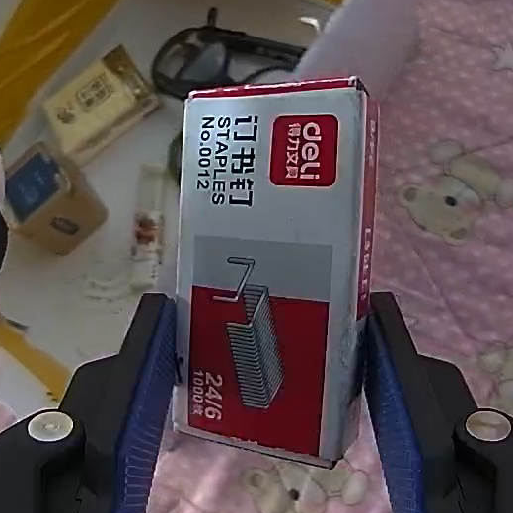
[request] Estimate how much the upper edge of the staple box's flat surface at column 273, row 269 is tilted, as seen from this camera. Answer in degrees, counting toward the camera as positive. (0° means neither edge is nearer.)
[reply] 4
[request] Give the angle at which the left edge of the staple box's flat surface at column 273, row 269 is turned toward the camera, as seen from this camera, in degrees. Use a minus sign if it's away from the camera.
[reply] -25
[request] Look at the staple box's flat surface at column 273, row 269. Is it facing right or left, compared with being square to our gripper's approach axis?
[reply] Left.
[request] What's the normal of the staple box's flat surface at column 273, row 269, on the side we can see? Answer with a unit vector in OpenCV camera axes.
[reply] x=-0.45, y=0.04, z=-0.89
